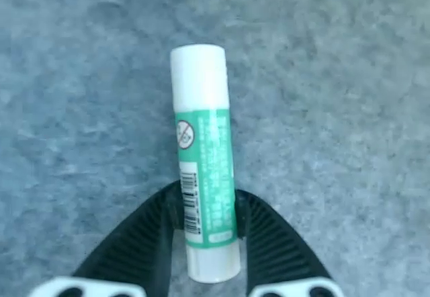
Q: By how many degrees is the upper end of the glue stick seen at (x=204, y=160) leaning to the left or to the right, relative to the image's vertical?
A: left by 5 degrees
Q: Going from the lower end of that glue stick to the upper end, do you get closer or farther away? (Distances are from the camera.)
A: closer
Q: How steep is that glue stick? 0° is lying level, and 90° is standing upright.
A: 5 degrees
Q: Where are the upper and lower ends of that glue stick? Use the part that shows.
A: (x=194, y=45) and (x=214, y=282)
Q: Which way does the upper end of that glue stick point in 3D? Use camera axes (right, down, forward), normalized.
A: x=-0.08, y=-0.99, z=-0.11
